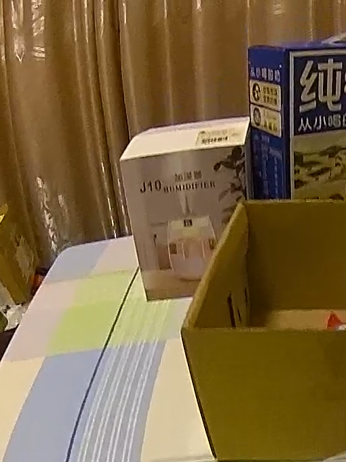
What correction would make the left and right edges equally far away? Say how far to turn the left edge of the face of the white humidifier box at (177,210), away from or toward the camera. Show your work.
Normal (right, down, forward): [-0.18, 0.41, -0.89]
Result: Turn it toward the camera by 11°.
